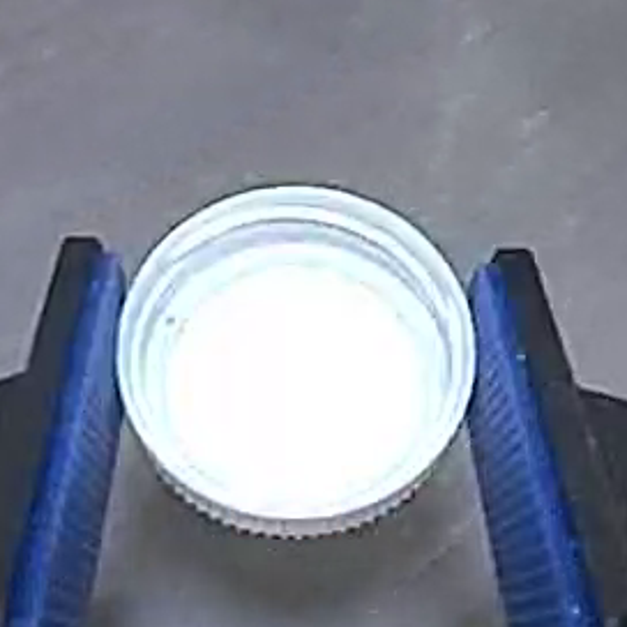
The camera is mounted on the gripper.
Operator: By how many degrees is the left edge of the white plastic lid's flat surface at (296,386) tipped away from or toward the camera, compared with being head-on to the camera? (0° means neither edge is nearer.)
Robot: 1° toward the camera
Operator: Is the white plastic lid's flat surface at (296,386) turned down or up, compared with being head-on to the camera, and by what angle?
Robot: 2° up
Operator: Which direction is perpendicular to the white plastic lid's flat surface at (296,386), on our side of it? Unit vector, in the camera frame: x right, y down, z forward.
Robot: (0.03, -0.09, -1.00)
